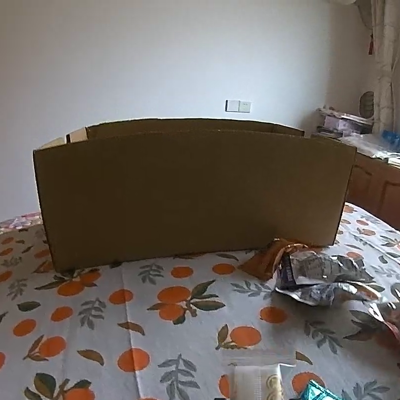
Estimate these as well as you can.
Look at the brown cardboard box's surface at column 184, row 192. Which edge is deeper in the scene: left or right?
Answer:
The right edge.
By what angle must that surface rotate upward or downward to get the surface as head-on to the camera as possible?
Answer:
Turn it 19 degrees upward.
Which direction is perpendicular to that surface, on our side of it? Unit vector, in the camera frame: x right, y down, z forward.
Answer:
[0.18, 0.35, -0.92]
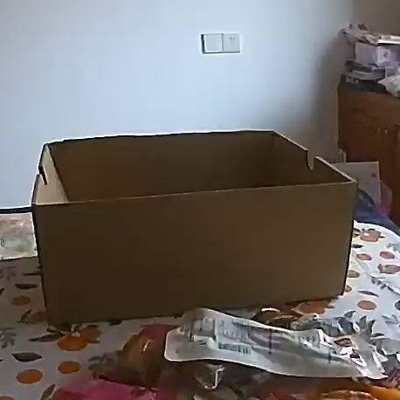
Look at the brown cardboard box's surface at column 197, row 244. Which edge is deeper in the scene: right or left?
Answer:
The right edge.
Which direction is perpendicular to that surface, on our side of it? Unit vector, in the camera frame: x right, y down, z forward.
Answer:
[0.24, 0.36, -0.90]
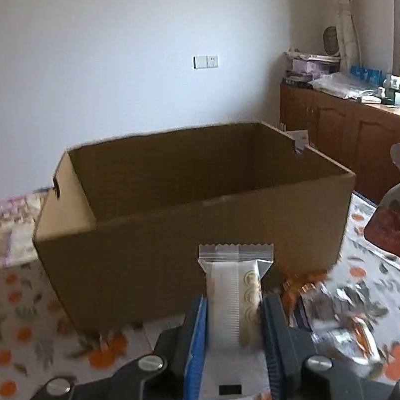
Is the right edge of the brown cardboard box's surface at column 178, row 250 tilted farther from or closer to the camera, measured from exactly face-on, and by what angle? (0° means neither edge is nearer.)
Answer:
17 degrees farther from the camera.
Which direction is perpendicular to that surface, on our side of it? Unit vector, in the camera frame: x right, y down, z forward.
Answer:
[0.29, 0.47, -0.83]
